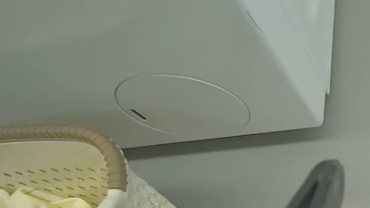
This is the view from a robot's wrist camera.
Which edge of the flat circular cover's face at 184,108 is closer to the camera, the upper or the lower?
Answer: Upper
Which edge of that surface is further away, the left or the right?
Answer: Left
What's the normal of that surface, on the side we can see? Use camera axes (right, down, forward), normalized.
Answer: [-0.17, 0.85, -0.50]
